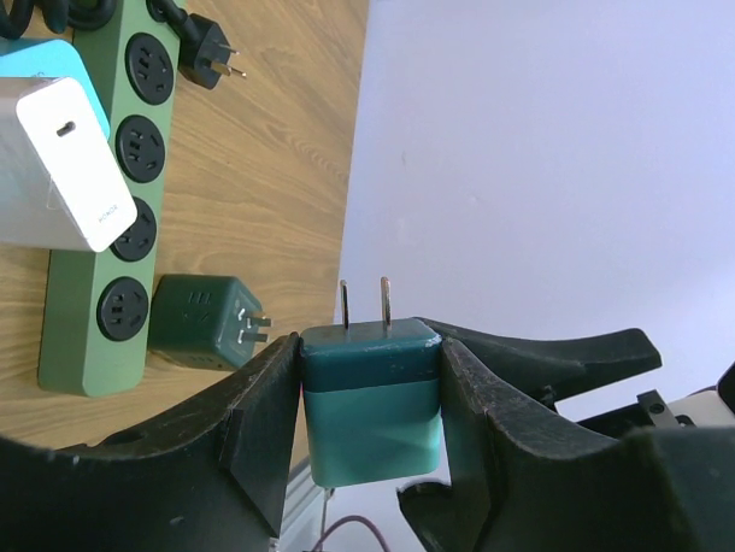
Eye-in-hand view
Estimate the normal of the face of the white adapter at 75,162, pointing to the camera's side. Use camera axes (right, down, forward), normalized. (0.97, 0.09, -0.24)
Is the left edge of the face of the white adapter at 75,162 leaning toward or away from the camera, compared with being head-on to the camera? toward
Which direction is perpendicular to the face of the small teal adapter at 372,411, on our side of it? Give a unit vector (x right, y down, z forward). (0.12, 0.14, -0.98)
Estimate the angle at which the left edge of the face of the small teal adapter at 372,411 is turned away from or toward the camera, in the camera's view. 9 deg toward
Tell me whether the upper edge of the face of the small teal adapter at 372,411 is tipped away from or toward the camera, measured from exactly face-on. toward
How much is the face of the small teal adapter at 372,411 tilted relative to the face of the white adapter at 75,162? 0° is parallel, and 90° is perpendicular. 68 deg
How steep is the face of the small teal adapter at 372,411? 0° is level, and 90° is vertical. 68 deg
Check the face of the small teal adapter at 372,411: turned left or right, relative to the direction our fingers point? right
